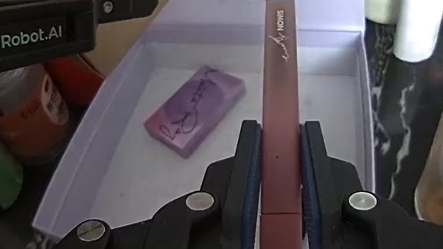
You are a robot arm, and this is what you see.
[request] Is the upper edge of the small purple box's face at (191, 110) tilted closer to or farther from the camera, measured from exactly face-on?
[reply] Farther from the camera
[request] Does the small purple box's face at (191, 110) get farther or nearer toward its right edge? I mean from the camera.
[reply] Nearer
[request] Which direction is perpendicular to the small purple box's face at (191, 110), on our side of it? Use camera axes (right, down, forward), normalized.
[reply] [-0.18, -0.58, -0.79]
